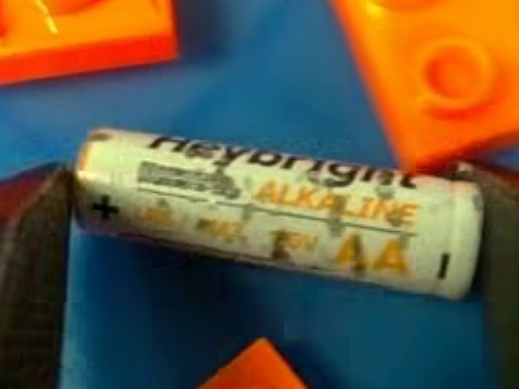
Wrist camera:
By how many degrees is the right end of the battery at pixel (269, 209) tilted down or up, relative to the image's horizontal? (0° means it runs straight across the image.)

10 degrees down

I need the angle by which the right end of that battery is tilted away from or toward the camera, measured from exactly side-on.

3 degrees toward

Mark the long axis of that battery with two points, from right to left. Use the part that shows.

(478, 247) and (75, 175)

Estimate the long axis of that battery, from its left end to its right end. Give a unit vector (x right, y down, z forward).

[0.98, 0.17, -0.06]

